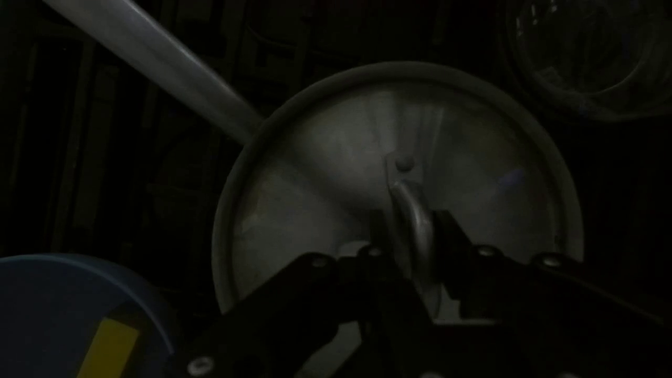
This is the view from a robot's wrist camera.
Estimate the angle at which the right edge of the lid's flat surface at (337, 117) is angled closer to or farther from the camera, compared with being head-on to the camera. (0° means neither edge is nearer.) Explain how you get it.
Normal (right, down, forward): x=0.01, y=0.04, z=-1.00
Result: 1° farther
